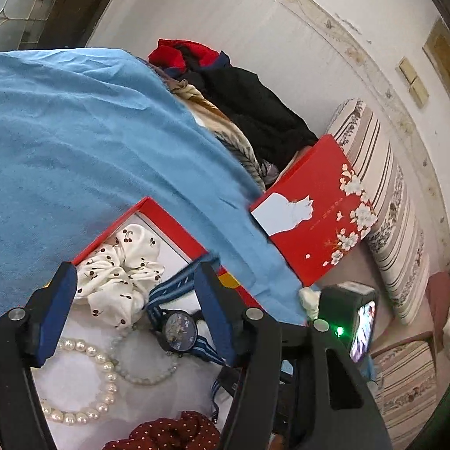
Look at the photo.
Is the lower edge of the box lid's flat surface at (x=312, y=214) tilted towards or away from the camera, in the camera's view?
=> Away from the camera.
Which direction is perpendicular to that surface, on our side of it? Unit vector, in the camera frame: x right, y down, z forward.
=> [0.04, 0.31, -0.95]
